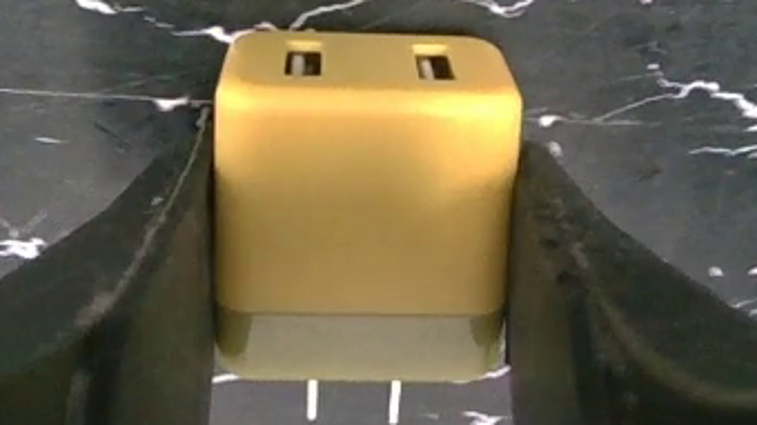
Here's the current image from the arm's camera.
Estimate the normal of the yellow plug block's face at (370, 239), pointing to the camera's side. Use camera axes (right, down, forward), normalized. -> [0.06, 0.39, -0.92]
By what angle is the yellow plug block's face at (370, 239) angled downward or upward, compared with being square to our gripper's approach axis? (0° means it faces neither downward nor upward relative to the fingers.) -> 37 degrees up.
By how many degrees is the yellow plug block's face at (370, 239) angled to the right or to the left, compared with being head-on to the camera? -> 3 degrees right.
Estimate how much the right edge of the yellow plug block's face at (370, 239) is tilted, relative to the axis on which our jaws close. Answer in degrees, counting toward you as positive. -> -3
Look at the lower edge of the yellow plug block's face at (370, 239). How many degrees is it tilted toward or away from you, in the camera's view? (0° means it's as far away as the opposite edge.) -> 25 degrees away.
